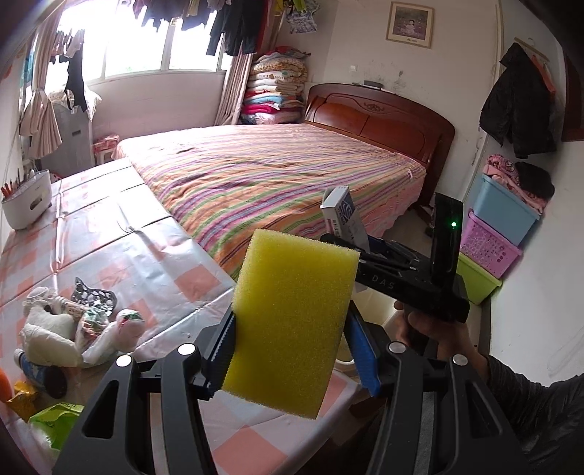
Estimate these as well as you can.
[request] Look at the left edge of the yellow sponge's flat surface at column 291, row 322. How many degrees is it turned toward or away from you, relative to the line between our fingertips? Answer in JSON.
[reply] {"direction": "away", "degrees": 5}
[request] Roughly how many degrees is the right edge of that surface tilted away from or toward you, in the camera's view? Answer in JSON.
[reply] {"direction": "toward", "degrees": 4}
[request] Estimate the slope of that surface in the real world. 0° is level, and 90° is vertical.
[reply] 41°.
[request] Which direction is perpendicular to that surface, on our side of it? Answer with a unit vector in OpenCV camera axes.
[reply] x=-0.07, y=-0.27, z=-0.96
